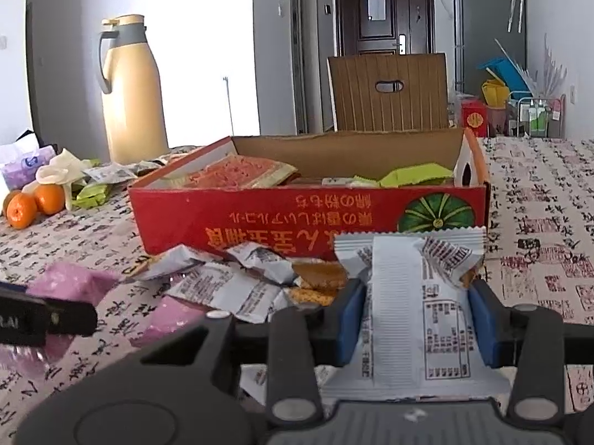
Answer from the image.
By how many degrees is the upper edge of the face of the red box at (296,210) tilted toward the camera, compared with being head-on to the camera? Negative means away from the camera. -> 26
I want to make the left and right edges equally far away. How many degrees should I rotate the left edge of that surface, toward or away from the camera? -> turn it toward the camera by 20 degrees
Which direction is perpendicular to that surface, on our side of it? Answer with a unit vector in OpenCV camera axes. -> x=-0.31, y=0.44, z=-0.85
